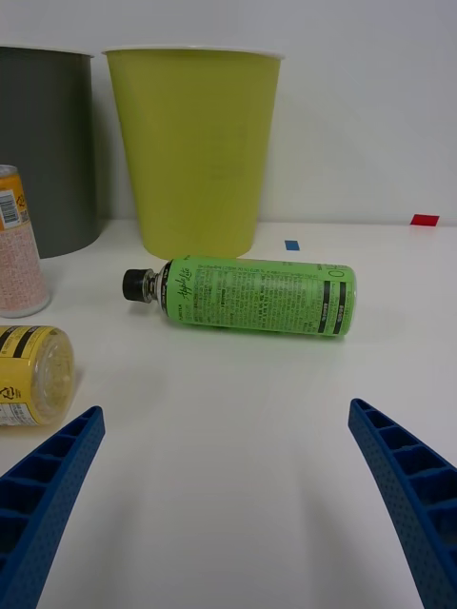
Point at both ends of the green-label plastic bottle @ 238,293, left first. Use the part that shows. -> 123,286 and 355,301
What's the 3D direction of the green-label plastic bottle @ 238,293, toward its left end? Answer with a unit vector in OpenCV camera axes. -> [-0.99, -0.06, 0.09]
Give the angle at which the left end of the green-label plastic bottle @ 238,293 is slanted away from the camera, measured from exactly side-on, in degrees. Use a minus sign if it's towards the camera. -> 4
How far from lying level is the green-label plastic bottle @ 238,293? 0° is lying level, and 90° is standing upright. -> 1°
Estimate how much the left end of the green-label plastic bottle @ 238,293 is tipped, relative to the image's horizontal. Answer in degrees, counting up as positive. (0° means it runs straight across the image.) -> 3
